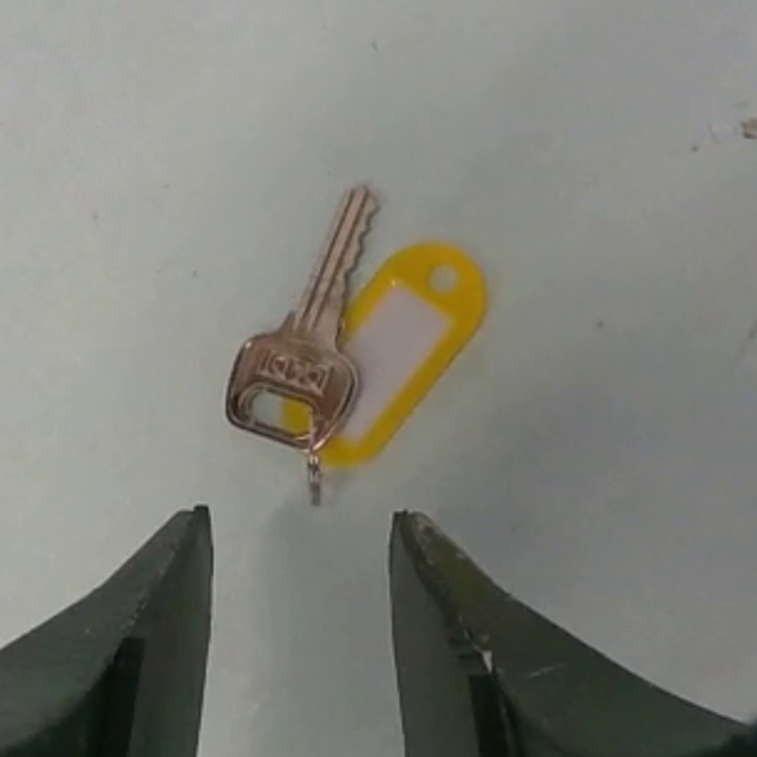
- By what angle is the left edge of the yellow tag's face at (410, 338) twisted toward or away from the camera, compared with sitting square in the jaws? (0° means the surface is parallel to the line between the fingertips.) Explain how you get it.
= Normal (right, down, forward): [-0.11, -0.17, -0.98]
Line between the fingertips: [1.00, -0.01, 0.07]
Result: 10 deg away from the camera.
